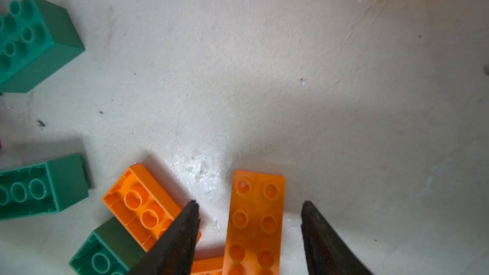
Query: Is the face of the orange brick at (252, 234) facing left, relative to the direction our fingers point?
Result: yep
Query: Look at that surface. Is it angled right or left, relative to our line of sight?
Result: left
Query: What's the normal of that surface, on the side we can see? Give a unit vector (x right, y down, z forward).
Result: [-0.18, 0.02, -0.98]
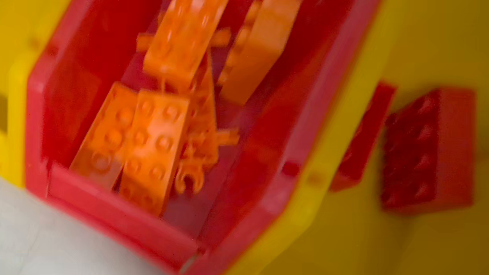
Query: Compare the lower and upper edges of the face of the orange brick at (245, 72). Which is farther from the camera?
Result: lower
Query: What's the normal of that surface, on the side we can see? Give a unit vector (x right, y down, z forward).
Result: [-0.25, 0.81, -0.53]
